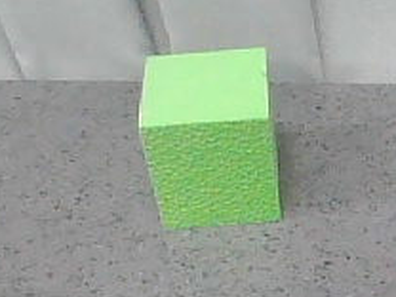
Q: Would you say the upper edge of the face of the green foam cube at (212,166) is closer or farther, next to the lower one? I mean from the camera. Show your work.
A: Normal (right, down, forward): x=-0.04, y=0.58, z=-0.82
Result: Closer
